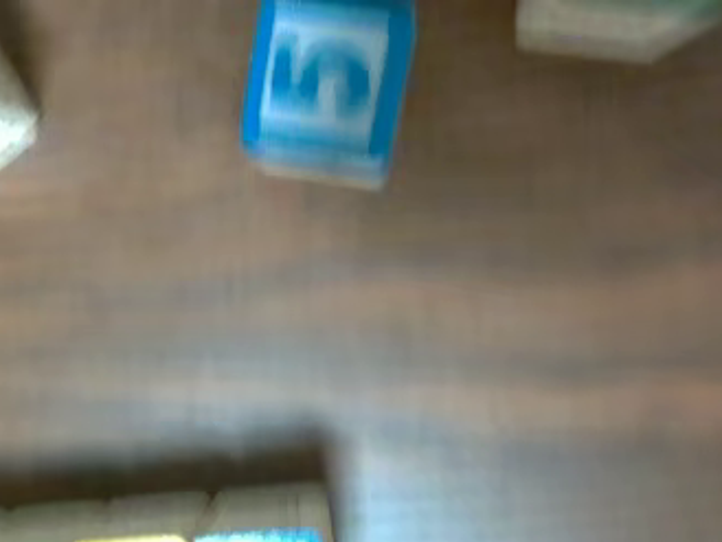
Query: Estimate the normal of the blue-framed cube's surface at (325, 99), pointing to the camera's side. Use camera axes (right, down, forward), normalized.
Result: [0.00, 0.05, -1.00]
